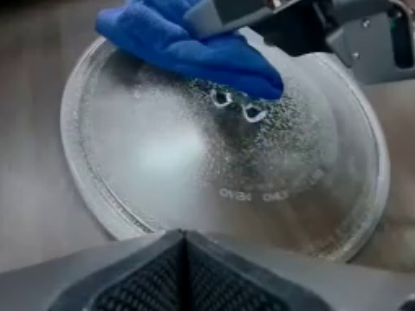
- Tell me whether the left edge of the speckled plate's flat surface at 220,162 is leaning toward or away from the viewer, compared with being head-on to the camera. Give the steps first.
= Normal (right, down, forward): [0.24, -0.50, -0.83]
Result: Toward
